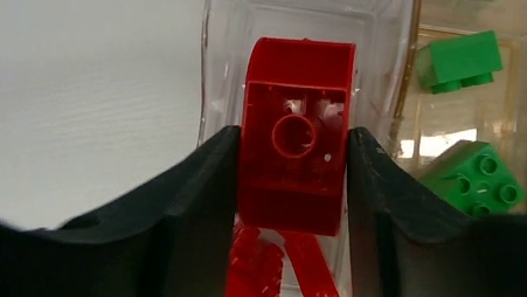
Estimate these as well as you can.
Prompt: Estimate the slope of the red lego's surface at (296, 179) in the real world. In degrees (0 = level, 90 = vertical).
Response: 8°

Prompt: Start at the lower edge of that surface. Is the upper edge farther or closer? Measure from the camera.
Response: closer

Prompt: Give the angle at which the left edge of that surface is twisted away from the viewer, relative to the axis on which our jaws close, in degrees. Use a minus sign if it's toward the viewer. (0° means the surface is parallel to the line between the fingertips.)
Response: 5

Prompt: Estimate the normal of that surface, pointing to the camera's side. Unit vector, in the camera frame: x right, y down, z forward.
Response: (-0.18, 0.14, -0.97)

